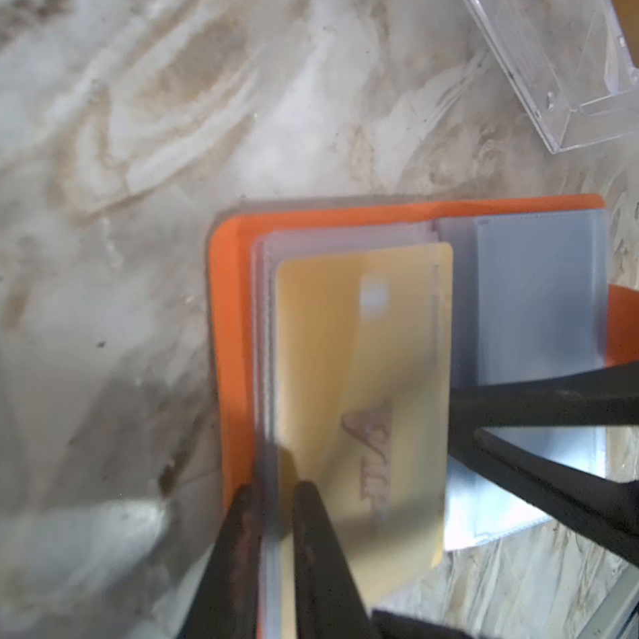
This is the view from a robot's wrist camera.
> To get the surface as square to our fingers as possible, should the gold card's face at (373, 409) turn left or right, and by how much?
turn it 30 degrees left
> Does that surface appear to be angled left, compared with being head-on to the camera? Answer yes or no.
no
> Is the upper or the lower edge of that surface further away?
the lower edge
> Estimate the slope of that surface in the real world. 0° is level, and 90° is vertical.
8 degrees
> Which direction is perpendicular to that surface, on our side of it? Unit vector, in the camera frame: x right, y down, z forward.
x=0.57, y=0.18, z=-0.80
